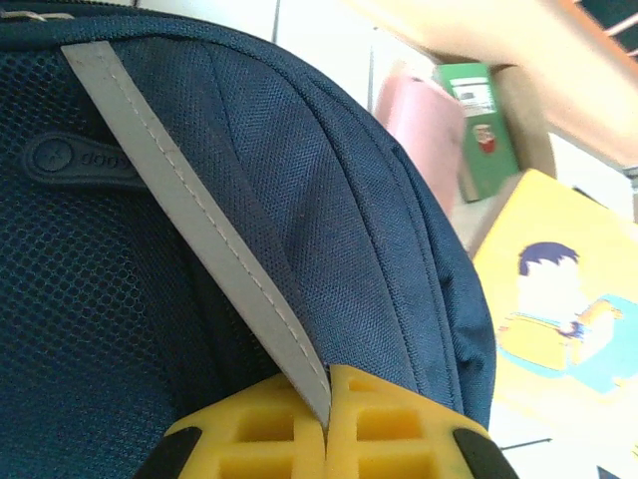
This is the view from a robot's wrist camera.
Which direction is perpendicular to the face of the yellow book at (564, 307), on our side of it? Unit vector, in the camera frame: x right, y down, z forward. x=-0.09, y=0.03, z=-1.00
